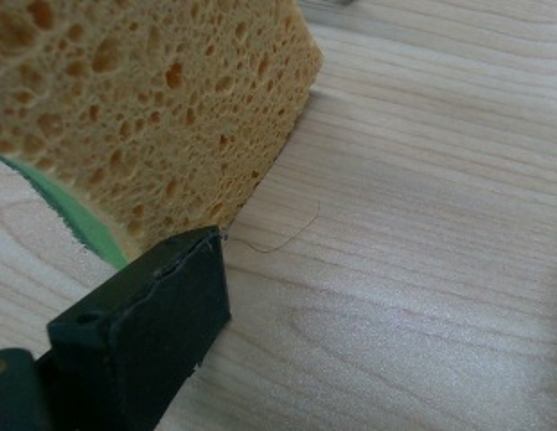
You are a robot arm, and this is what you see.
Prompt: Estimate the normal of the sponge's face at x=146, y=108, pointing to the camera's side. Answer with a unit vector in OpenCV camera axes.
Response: [0.81, 0.36, -0.47]

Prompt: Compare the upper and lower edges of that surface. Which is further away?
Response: Lower

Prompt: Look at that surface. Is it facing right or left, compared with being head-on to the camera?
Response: Right

